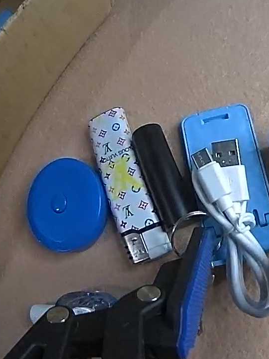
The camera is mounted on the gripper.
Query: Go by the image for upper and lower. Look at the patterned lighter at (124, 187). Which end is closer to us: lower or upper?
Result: Lower
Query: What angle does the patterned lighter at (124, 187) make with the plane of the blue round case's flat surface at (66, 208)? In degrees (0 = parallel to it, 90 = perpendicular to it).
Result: 0°
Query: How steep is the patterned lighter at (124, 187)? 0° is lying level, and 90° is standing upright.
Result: 1°
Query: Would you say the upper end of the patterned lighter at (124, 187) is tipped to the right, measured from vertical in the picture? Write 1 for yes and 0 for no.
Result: 0
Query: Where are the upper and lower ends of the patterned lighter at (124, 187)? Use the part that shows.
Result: (104, 111) and (150, 261)
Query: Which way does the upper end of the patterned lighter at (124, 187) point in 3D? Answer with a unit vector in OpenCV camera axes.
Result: (-0.29, -0.90, 0.33)
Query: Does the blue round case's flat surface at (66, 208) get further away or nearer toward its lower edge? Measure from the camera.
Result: Nearer
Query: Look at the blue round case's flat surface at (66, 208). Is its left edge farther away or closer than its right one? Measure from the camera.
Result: Farther away
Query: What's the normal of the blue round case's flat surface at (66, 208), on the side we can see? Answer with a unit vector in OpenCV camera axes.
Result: (-0.31, -0.23, -0.92)
